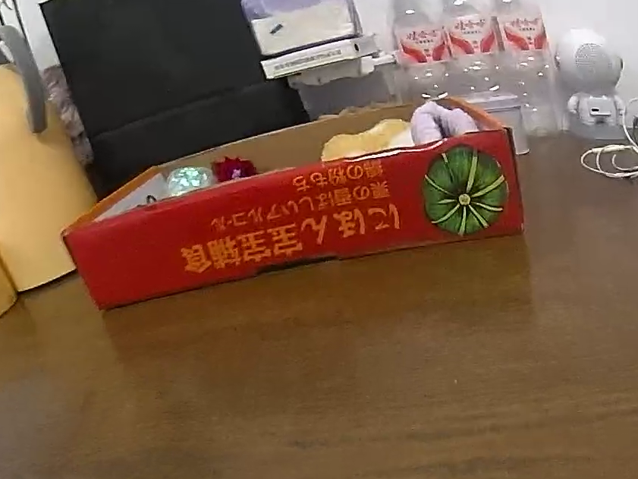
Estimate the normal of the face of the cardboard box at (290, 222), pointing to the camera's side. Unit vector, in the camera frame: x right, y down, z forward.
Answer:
x=-0.07, y=0.36, z=-0.93
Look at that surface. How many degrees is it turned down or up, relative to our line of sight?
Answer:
19° down
